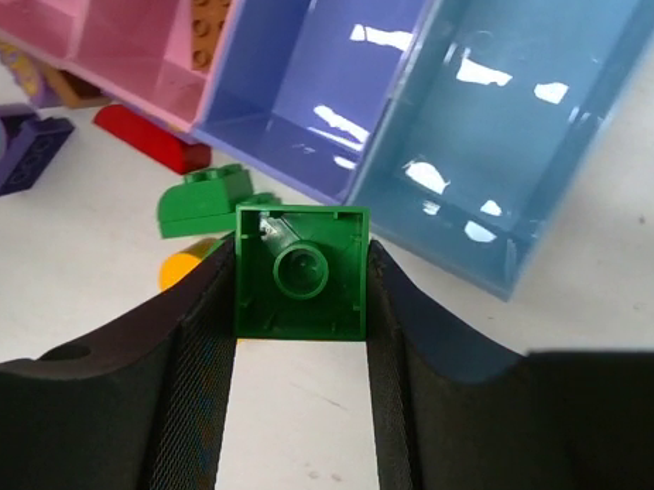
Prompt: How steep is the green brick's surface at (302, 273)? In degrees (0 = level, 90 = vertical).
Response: 22°

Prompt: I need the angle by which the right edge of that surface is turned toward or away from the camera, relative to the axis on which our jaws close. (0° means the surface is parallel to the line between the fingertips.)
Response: 4° toward

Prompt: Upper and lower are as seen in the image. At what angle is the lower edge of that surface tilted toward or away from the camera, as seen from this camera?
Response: 5° away

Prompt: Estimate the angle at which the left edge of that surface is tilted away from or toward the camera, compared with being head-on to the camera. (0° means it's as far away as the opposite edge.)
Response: 7° away

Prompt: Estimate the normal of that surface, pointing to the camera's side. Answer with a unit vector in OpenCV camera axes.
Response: x=-0.07, y=0.03, z=-1.00

